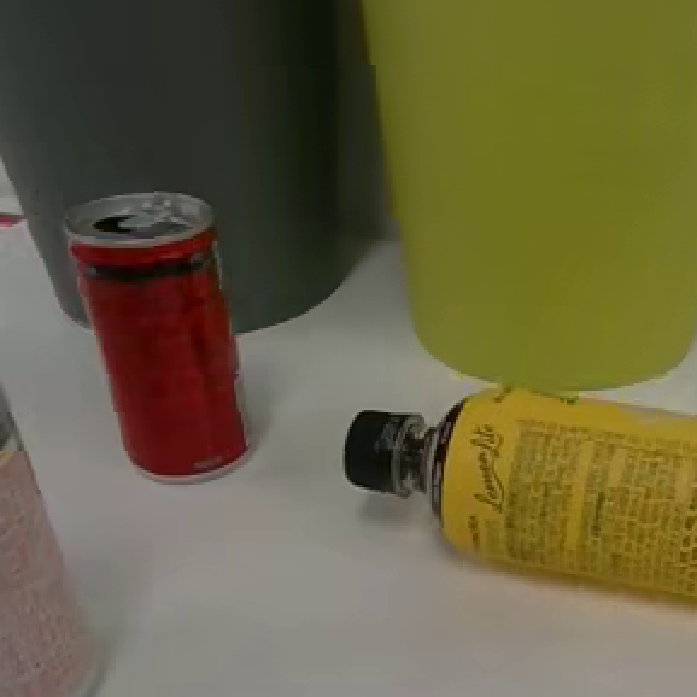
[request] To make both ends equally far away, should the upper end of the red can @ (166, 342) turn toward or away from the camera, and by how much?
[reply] Turn it 23° away from the camera
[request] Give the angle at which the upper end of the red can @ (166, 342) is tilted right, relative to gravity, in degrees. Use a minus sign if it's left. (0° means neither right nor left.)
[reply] 2
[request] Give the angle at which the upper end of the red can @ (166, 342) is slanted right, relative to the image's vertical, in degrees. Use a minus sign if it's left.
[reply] -11
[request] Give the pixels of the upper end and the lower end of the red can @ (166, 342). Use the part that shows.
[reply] (138, 195) and (193, 480)
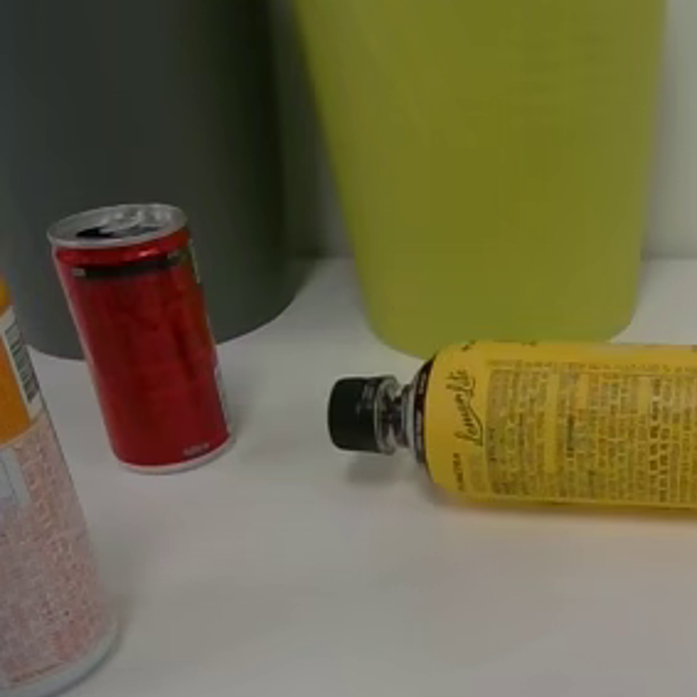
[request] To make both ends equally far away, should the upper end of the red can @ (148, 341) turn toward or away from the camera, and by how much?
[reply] Turn it 20° away from the camera
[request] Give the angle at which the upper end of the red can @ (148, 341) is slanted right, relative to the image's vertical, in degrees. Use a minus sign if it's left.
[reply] -17
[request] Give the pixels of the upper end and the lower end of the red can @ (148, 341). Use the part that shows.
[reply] (109, 208) and (186, 467)
